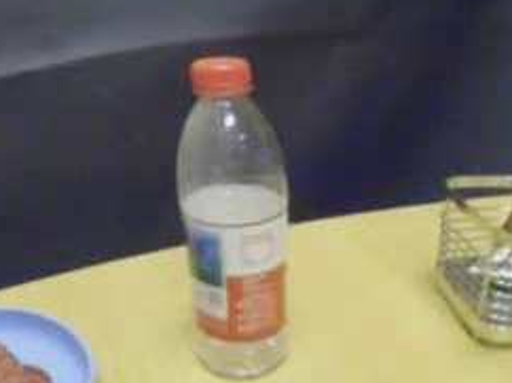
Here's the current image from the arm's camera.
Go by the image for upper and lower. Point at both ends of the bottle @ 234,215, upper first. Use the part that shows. 215,57 and 244,377
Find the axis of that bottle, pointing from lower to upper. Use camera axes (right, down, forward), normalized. x=-0.04, y=-0.96, z=-0.27
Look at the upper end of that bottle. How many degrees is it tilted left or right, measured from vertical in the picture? left by 5°
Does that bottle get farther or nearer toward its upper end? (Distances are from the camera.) nearer
